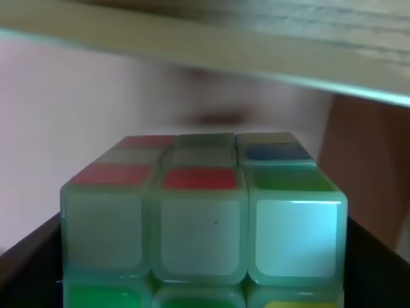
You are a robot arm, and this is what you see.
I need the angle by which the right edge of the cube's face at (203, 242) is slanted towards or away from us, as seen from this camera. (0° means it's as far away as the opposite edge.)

3° towards.

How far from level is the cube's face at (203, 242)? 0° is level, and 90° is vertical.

10°.

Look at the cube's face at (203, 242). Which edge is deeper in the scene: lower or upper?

Lower.

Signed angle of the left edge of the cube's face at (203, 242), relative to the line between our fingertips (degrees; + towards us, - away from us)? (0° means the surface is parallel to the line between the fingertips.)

-3

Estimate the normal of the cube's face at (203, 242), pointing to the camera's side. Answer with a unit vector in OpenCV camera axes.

(-0.04, 0.22, -0.97)

